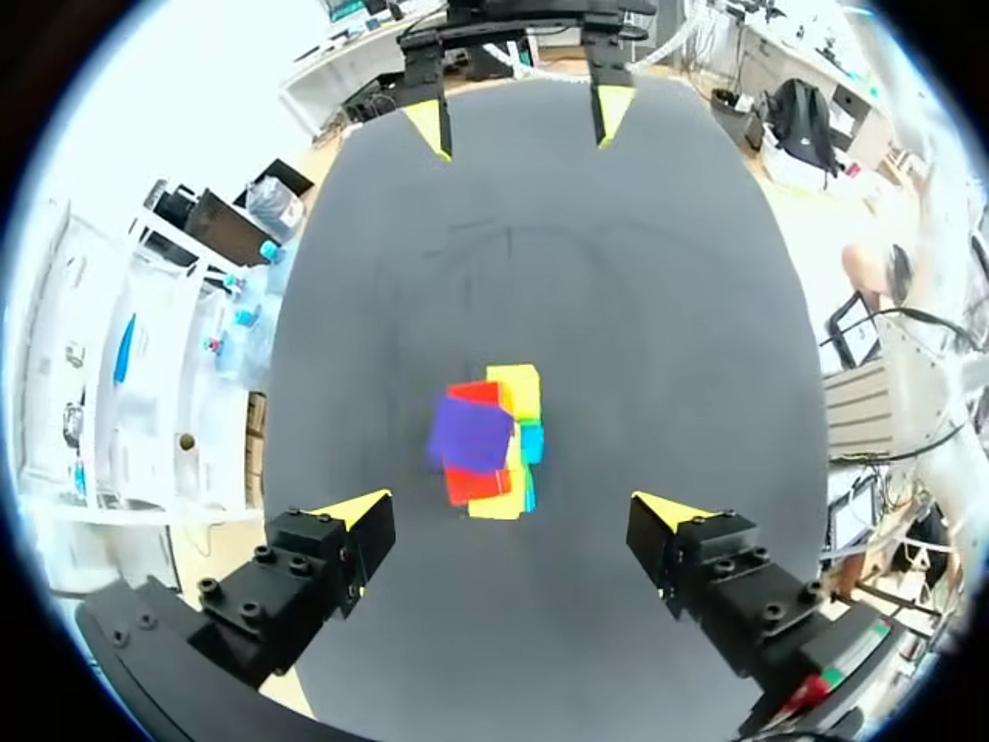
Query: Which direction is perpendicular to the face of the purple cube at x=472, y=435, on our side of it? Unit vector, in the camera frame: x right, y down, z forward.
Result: [-0.23, -0.25, -0.94]
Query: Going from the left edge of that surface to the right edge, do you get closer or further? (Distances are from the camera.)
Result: Closer.
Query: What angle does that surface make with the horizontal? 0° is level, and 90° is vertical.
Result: 1°.
